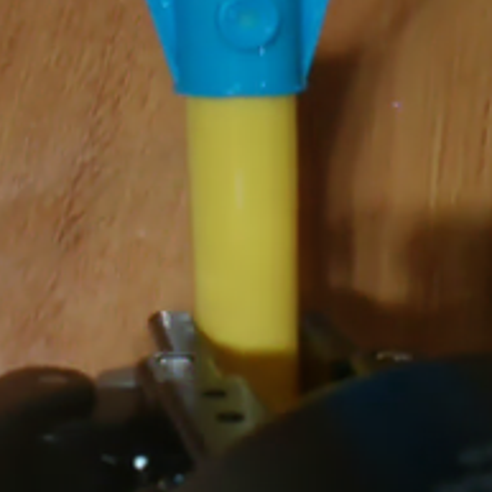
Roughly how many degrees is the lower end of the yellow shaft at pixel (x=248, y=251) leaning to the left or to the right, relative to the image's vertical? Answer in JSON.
{"direction": "right", "degrees": 4}
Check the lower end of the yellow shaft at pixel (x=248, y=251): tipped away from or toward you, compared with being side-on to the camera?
away
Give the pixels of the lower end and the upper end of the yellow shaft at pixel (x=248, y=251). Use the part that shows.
(x=259, y=412) and (x=238, y=97)
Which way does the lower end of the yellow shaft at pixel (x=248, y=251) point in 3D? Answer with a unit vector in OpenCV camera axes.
[0.05, 0.96, 0.26]
